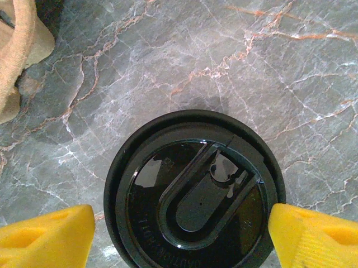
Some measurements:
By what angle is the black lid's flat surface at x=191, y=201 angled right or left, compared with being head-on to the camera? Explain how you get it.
Normal (right, down, forward): x=-0.01, y=0.02, z=-1.00
Result: right by 3 deg
